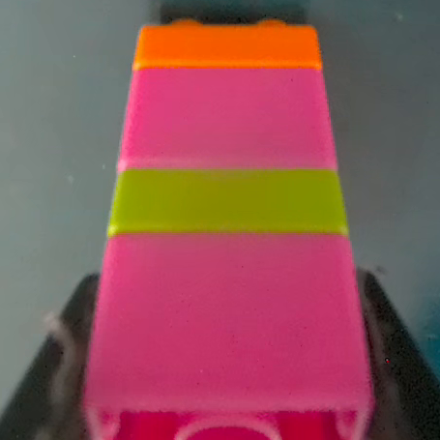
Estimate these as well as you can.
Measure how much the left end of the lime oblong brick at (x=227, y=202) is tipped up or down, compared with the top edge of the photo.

0 degrees

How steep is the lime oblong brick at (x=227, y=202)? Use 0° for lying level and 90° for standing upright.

1 degree

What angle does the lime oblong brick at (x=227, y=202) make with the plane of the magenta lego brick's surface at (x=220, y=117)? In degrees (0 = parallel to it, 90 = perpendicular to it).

1 degree

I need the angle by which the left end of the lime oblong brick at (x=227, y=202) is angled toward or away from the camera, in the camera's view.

Toward by 2 degrees

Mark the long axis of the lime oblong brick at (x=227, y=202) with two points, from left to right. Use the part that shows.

(x=110, y=201) and (x=345, y=202)

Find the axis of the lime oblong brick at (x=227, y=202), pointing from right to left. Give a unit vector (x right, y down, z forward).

(-1.00, 0.00, -0.02)

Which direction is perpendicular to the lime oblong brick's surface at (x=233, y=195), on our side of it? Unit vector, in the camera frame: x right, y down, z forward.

(0.03, -0.60, -0.80)

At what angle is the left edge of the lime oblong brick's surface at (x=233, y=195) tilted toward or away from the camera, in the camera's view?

Toward by 3 degrees

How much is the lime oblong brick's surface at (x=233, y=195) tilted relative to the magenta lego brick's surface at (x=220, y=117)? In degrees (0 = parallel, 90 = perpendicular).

1 degree

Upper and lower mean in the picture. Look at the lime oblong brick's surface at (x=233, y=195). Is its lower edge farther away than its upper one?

Nope

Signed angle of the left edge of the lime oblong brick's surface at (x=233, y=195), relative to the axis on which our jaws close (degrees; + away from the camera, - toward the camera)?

-1

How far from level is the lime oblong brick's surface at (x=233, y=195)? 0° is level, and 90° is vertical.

88 degrees

